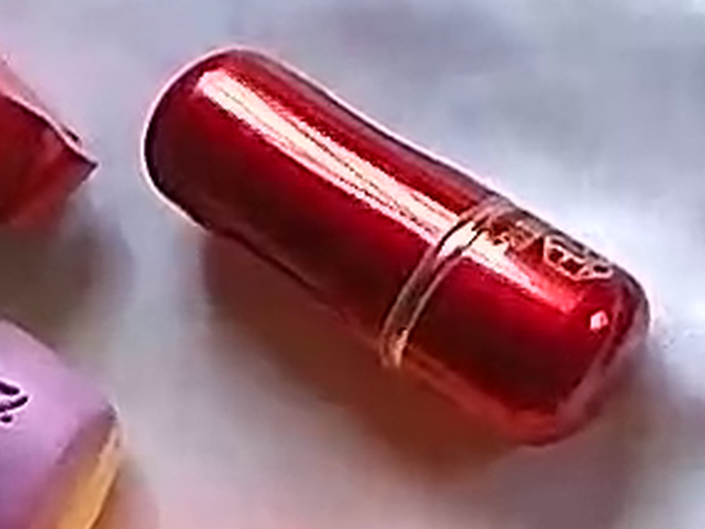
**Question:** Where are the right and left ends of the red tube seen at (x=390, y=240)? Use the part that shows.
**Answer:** (x=607, y=396) and (x=179, y=75)

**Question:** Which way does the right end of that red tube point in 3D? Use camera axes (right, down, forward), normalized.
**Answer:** x=0.71, y=0.59, z=-0.38

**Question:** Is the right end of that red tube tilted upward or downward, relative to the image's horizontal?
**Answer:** downward

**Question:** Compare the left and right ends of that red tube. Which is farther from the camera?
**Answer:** the left end

